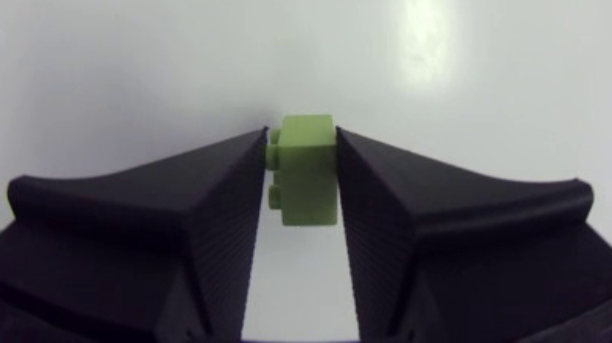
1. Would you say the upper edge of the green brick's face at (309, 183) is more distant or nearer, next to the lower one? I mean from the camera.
nearer
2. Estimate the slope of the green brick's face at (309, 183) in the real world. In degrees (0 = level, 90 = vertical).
16 degrees
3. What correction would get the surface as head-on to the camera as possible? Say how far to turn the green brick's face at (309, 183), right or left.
turn it left by 2 degrees
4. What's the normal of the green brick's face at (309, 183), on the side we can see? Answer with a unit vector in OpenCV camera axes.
[0.02, 0.54, -0.84]
